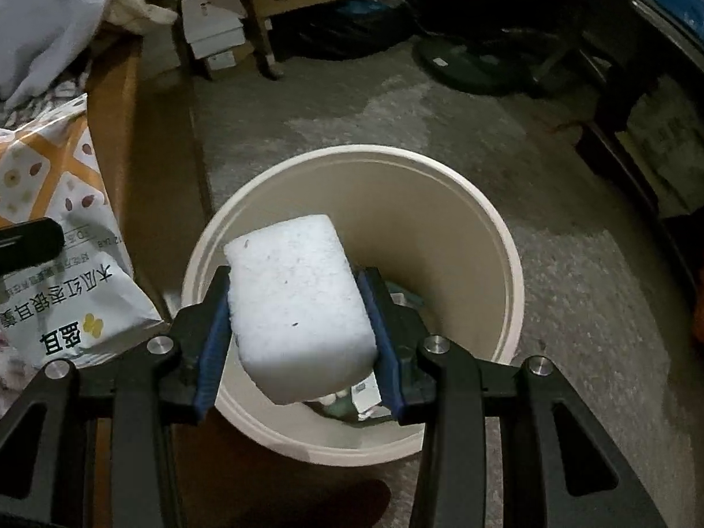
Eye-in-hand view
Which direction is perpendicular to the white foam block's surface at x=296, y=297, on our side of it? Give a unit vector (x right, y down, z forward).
[-0.06, -0.63, -0.77]
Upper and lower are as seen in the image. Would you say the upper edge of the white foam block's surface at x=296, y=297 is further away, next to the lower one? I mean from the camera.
yes
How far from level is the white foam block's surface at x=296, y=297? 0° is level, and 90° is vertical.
15 deg
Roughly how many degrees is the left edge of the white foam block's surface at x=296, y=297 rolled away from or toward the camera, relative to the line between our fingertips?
away by 11 deg
